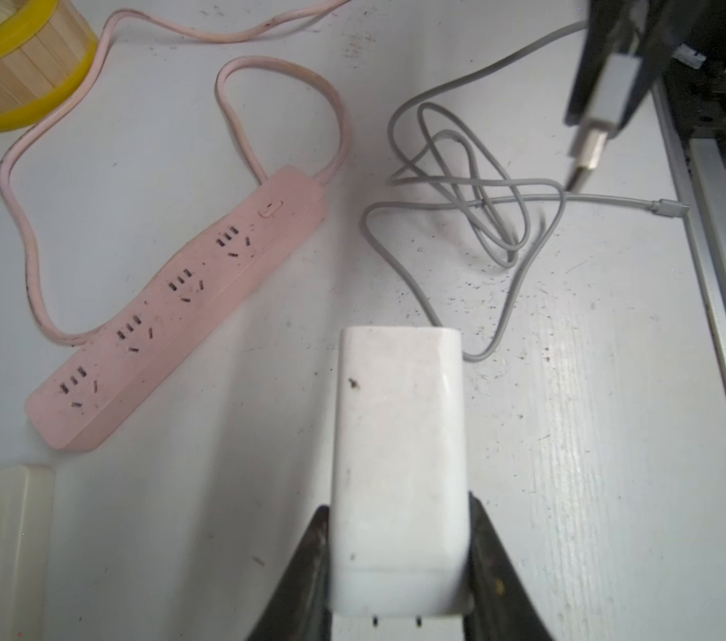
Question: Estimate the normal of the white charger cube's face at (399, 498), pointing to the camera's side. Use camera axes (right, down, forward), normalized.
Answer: [-0.09, -0.33, -0.94]

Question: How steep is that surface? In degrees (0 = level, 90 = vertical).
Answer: 2°

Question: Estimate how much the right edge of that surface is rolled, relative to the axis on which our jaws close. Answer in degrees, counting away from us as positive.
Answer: -1

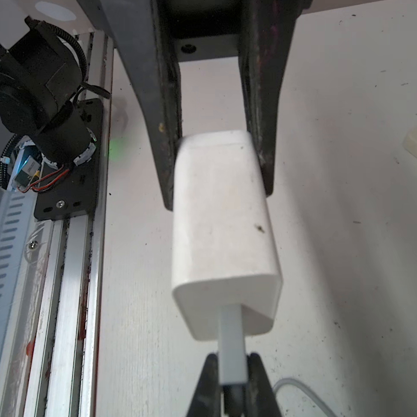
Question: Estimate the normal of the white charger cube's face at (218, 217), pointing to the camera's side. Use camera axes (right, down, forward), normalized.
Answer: [-0.07, -0.58, -0.81]

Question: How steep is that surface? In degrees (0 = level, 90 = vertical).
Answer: 4°

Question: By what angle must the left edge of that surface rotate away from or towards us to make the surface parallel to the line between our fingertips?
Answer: turn it 1° towards us

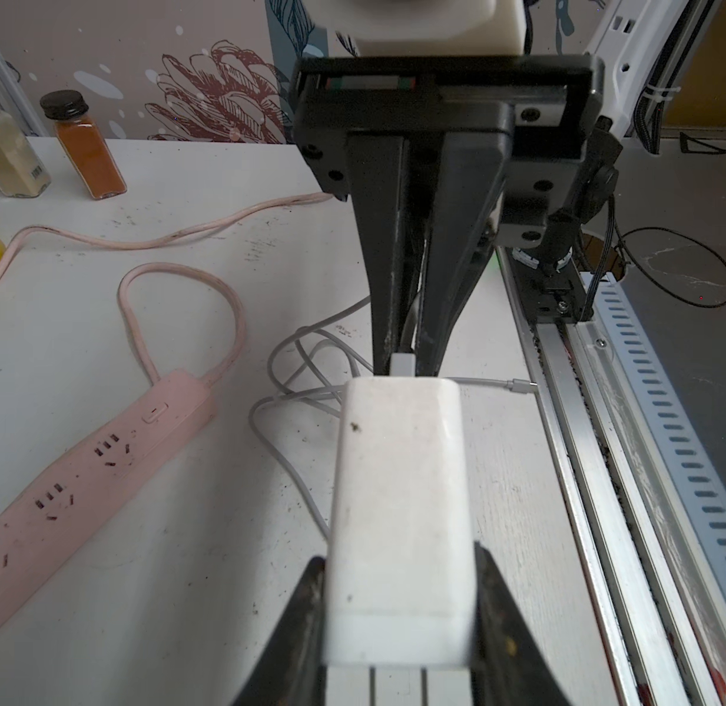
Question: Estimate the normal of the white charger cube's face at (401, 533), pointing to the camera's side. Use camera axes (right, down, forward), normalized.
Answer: [-0.08, -0.49, -0.87]

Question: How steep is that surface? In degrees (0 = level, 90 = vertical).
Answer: 9°

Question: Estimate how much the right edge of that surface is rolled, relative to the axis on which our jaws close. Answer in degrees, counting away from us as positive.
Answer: -1

